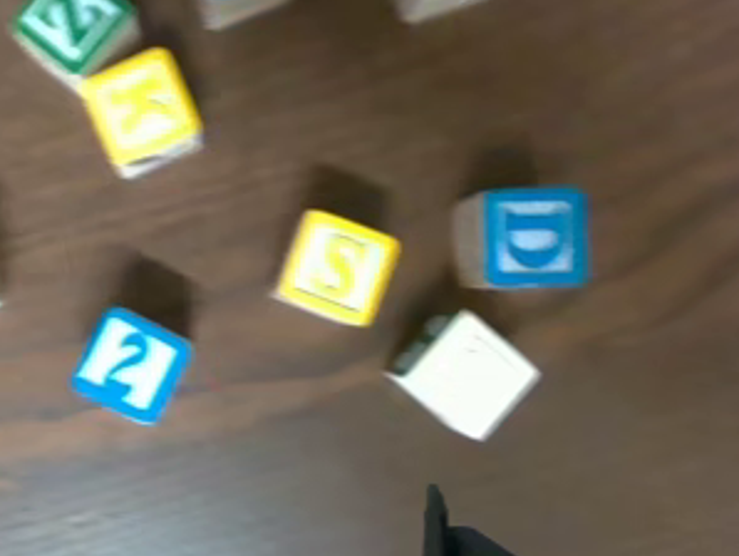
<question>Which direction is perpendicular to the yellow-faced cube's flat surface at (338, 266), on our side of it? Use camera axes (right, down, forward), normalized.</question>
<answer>(0.21, -0.03, -0.98)</answer>
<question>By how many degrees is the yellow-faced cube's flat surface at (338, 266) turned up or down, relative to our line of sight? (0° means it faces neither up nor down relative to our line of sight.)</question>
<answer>3° up</answer>
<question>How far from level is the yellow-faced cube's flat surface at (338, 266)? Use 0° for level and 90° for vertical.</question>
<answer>1°</answer>
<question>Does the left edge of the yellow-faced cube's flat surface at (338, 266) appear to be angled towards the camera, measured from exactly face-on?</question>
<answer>yes</answer>
